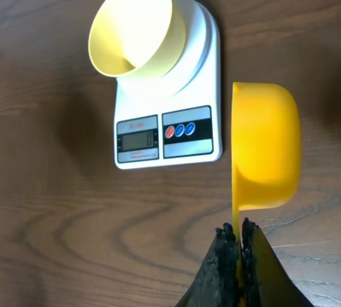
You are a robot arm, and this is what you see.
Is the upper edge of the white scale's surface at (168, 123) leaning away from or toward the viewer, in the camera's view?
Away.
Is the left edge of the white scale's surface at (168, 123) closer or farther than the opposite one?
Farther.
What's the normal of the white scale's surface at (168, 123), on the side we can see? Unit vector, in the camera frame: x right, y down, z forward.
(-0.59, -0.09, -0.81)
